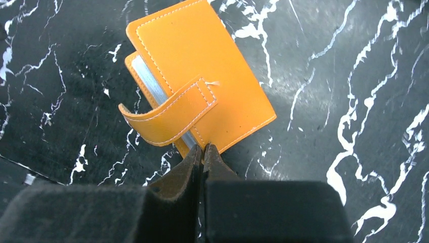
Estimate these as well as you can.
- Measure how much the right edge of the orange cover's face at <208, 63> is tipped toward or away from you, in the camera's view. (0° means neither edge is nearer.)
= 17° away from me
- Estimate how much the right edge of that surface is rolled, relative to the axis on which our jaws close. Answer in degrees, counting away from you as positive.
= 17
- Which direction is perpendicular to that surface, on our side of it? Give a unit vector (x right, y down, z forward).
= [0.31, -0.04, -0.95]
